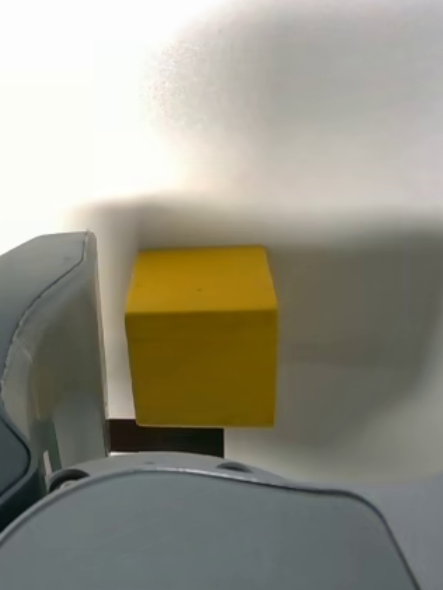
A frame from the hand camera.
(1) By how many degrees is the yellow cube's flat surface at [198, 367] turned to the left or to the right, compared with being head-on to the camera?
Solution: 0°.
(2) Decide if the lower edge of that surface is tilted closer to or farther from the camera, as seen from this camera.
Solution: Farther from the camera.
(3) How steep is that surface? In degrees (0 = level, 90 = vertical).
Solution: 4°.
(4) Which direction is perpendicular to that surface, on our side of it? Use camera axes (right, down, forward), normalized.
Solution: x=0.05, y=0.43, z=-0.90
